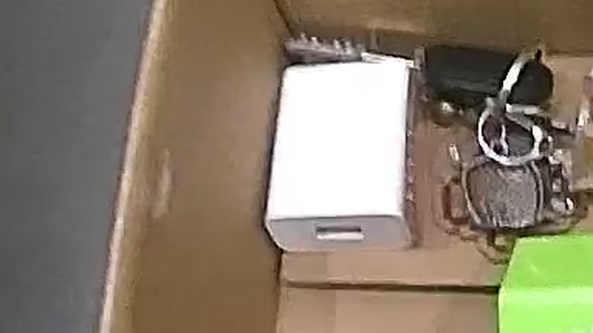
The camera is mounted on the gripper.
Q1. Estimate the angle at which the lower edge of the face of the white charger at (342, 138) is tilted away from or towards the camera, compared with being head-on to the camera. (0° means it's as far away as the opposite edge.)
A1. 20 deg towards the camera

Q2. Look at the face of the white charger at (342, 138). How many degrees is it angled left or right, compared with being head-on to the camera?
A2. 21 deg left

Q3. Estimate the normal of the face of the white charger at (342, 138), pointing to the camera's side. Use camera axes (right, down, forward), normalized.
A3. [-0.38, -0.31, -0.87]

